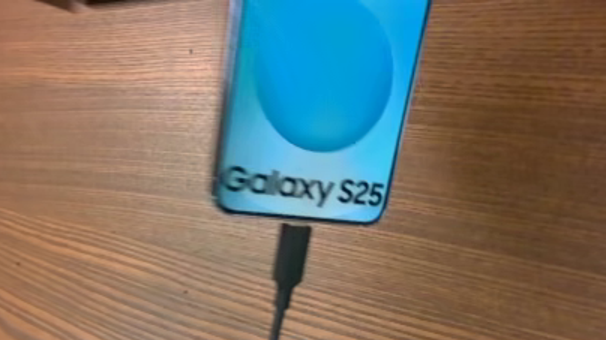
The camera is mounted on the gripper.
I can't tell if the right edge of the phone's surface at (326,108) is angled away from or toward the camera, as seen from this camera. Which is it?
Away.

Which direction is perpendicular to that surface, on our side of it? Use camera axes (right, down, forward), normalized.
[0.18, 0.11, -0.98]

